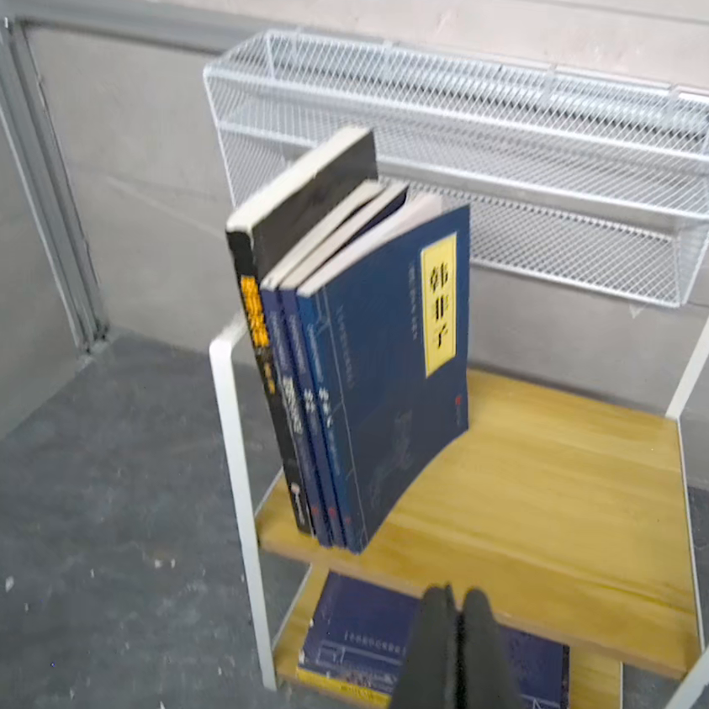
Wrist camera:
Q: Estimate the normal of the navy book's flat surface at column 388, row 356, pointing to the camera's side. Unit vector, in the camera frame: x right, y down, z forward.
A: x=0.73, y=0.36, z=-0.59
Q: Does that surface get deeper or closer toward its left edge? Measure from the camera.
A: closer
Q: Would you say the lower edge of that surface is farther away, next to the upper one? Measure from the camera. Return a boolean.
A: true
